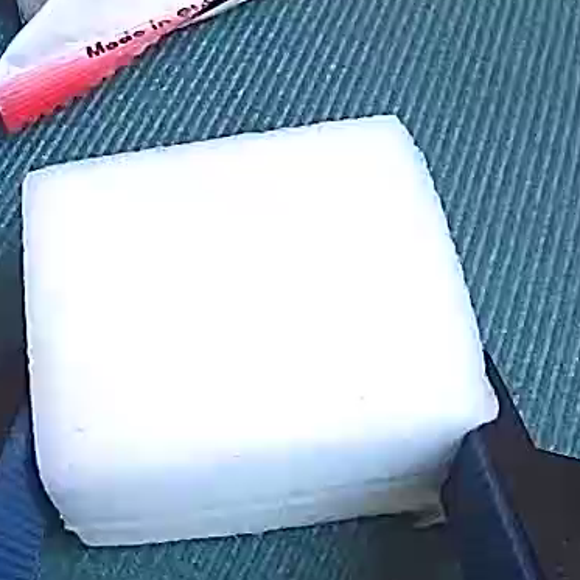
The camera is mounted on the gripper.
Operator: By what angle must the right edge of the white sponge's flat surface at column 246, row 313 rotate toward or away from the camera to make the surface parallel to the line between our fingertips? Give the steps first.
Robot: Normal (right, down, forward): [-0.02, -0.47, -0.88]
Line between the fingertips: [1.00, 0.00, 0.05]
Result: Turn it away from the camera by 4 deg
